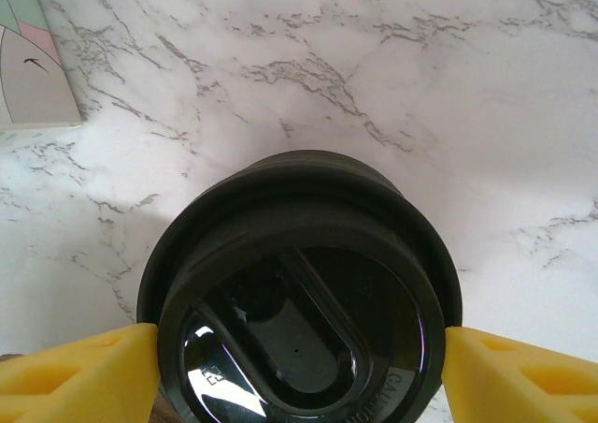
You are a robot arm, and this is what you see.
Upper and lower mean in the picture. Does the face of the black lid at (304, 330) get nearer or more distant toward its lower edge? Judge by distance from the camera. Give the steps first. Normal (right, down, forward): x=0.07, y=0.28, z=-0.96
Result: more distant
